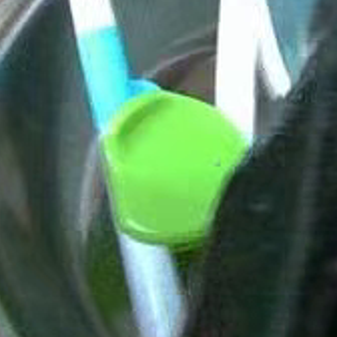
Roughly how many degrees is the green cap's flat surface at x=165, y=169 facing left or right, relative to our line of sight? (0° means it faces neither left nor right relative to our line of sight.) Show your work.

Normal (right, down, forward): (-0.20, -0.45, -0.87)
Result: Left by 13°

